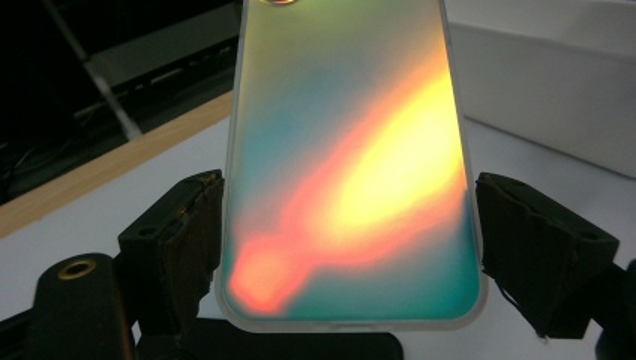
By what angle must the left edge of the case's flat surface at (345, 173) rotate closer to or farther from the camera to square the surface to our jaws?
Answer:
Turn it 4° closer to the camera.
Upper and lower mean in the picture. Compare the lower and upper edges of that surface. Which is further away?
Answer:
The upper edge.
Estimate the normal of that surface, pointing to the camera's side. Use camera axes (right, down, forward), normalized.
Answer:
(-0.06, -0.25, -0.97)
